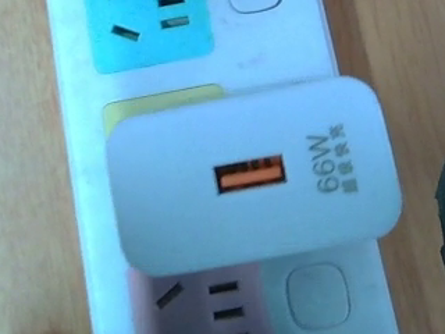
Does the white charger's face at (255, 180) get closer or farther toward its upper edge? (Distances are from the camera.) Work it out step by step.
Normal (right, down, forward): (-0.01, 0.15, -0.99)
Result: Closer
